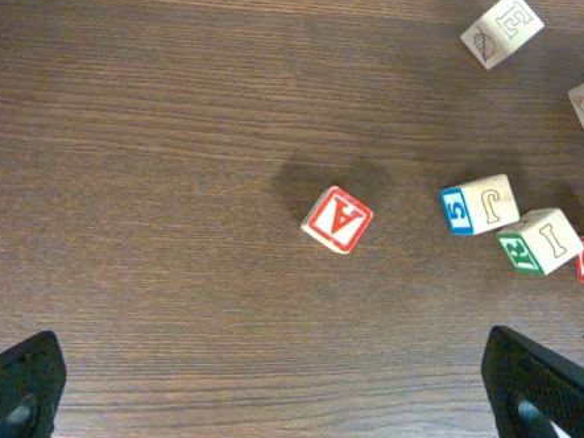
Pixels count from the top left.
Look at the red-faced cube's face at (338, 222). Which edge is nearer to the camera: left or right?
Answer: Left.
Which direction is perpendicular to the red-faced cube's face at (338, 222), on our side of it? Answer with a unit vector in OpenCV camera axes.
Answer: (0.08, -0.04, -1.00)
